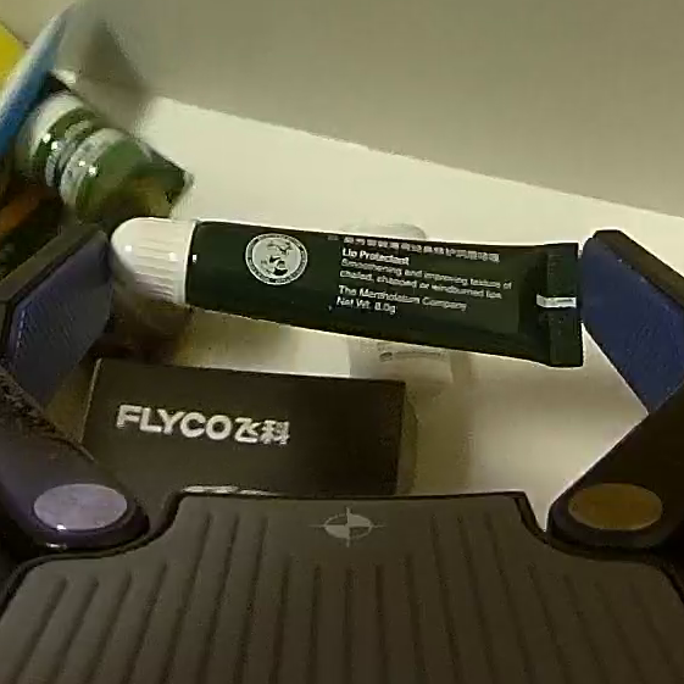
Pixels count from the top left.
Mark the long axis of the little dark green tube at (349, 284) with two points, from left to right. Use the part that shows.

(110, 243) and (590, 313)

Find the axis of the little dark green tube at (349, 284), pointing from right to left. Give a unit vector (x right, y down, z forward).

x=-0.98, y=-0.15, z=0.08

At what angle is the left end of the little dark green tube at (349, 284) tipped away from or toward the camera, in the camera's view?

5° away

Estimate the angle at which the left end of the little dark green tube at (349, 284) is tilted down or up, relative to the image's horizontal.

8° up

